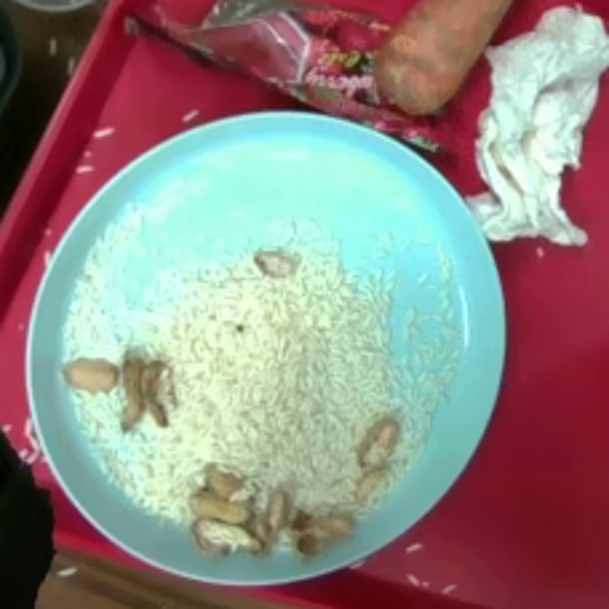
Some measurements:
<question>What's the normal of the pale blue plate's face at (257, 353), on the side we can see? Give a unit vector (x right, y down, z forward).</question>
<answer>[0.18, 0.15, -0.97]</answer>
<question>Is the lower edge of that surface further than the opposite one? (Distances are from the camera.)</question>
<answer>Yes.</answer>
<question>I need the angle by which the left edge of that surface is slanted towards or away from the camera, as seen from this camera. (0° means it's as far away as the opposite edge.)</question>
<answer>Towards by 8 deg.</answer>
